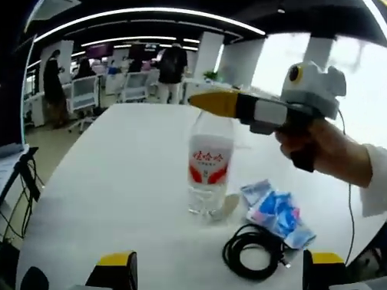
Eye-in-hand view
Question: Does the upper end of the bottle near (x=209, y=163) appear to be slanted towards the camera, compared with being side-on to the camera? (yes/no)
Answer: yes

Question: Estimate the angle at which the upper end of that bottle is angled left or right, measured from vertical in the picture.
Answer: 5 deg right

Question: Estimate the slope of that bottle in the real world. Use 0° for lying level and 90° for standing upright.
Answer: 79 deg

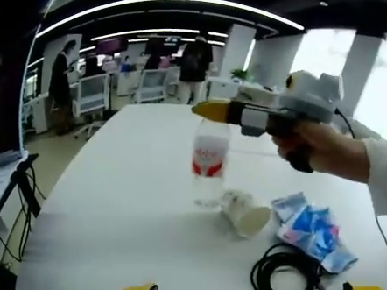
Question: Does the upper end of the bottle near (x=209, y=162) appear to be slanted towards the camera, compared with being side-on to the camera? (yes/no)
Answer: yes

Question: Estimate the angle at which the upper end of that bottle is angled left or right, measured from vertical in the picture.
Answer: 4 deg right

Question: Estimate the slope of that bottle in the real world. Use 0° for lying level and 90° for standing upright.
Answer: 83 deg

